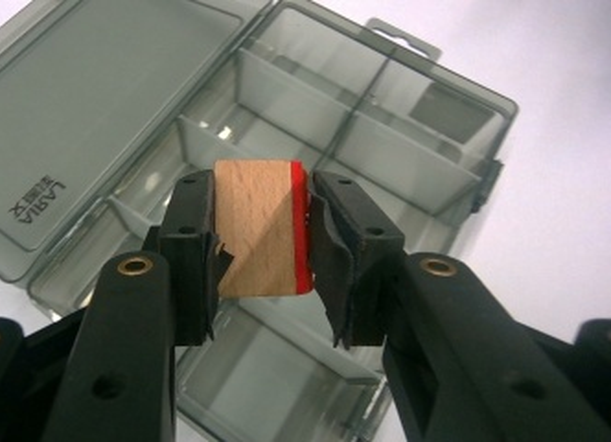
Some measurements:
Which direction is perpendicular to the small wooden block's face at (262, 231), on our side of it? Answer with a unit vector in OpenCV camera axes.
[0.20, -0.16, -0.97]
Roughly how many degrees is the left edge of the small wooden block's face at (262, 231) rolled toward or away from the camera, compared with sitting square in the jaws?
2° toward.
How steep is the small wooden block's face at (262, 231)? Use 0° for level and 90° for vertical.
12°.
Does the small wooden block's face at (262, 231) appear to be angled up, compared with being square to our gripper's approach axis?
Yep.
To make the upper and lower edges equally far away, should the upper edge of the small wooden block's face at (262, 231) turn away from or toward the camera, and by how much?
Turn it 8° toward the camera.
